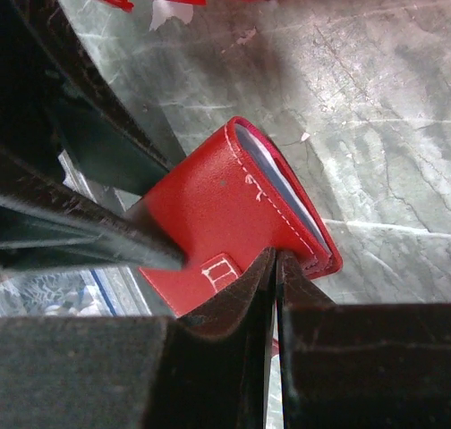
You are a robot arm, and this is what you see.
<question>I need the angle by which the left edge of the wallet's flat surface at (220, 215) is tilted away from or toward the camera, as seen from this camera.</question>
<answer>Away from the camera by 37°.</answer>
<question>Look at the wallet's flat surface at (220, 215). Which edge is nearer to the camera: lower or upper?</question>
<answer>The upper edge.</answer>
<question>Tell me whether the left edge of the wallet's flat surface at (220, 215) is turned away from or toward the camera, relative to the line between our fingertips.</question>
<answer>Away from the camera.</answer>
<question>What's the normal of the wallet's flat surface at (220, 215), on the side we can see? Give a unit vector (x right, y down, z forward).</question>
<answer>[-0.55, 0.36, -0.76]</answer>
